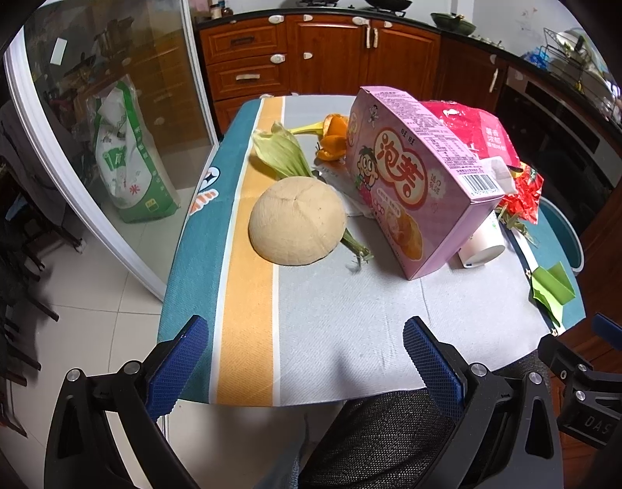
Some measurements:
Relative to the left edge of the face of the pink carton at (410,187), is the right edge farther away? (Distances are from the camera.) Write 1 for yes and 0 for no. 0
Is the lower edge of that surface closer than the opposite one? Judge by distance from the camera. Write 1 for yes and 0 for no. 0
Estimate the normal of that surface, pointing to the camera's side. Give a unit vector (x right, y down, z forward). [-0.96, 0.20, -0.19]
